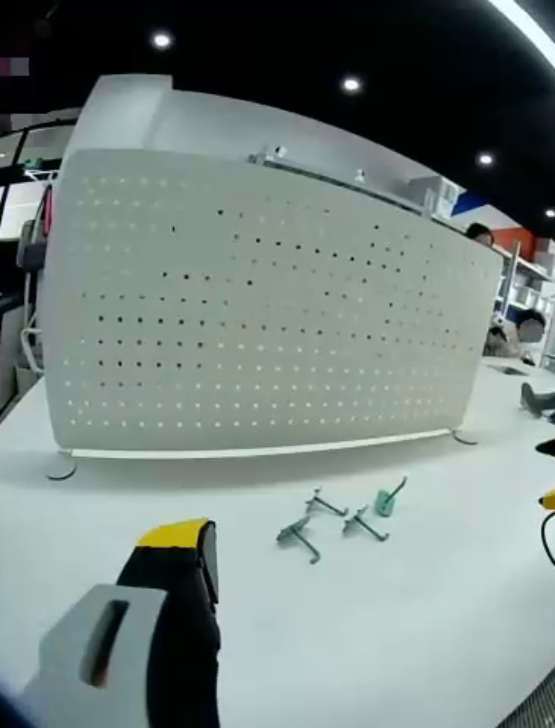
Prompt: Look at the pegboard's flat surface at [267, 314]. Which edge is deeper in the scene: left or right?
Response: right

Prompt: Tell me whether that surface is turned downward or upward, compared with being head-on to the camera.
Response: down

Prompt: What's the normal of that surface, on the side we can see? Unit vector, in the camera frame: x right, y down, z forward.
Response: [0.27, 0.29, -0.92]

